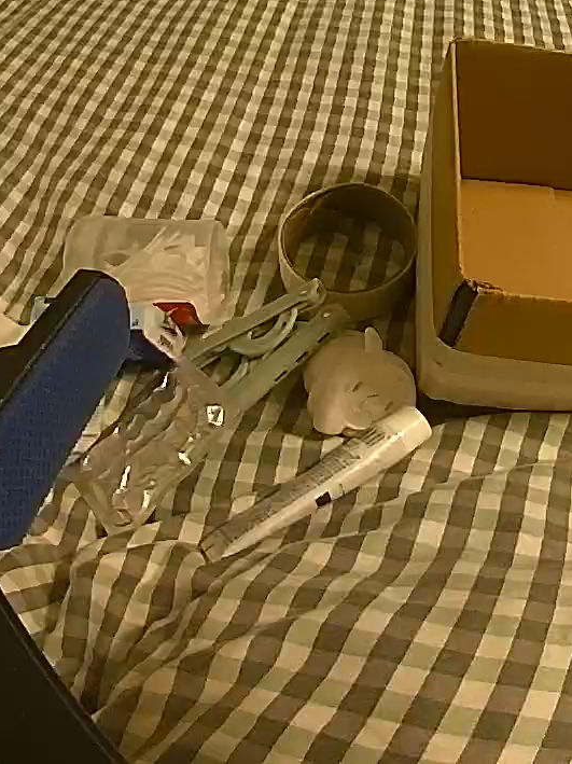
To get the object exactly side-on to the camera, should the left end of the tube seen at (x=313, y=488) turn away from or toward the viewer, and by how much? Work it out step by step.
Ends: left (x=200, y=554); right (x=423, y=416)
Axis, right to left (right, down, forward): [-0.84, 0.52, -0.16]
Result: Turn it away from the viewer by 6 degrees
